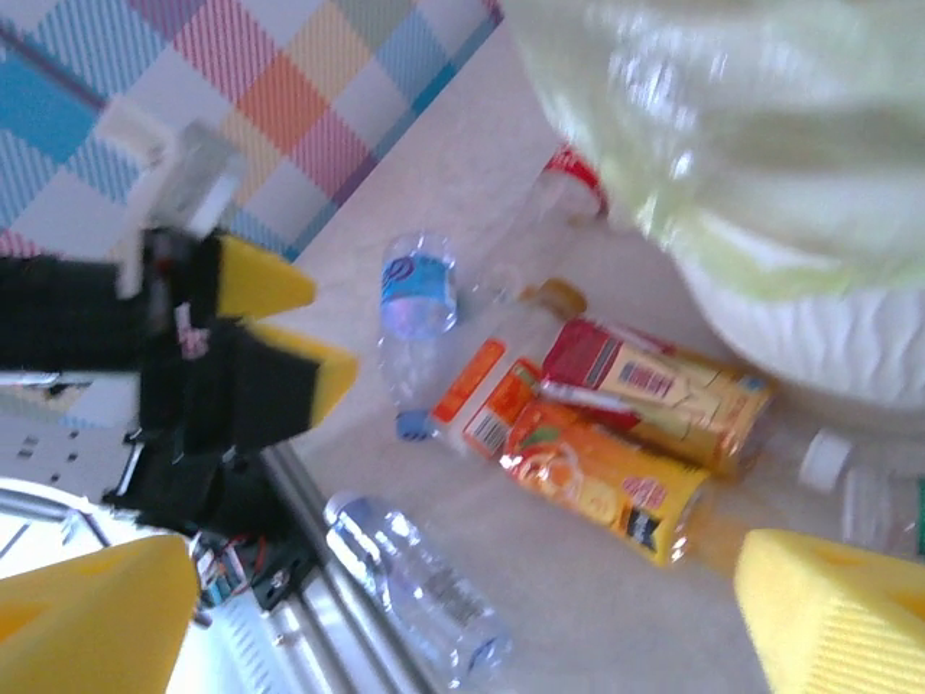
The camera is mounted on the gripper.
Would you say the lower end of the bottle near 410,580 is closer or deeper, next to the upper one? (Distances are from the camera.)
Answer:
Closer.
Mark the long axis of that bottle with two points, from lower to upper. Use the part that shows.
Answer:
493,672 and 334,495
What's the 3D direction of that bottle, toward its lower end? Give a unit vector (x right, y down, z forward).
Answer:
x=0.62, y=0.33, z=-0.71
